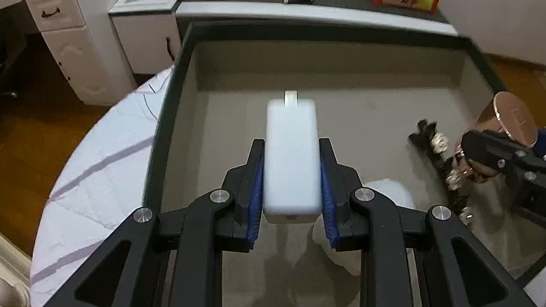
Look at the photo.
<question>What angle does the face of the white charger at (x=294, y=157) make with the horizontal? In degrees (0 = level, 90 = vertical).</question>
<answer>5 degrees.</answer>
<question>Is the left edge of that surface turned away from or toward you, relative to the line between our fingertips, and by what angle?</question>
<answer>1 degree away.</answer>
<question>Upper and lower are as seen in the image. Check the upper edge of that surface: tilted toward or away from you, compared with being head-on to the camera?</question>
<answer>Away.</answer>
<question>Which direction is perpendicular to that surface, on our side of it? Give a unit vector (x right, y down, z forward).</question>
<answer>x=-0.06, y=-0.44, z=-0.89</answer>
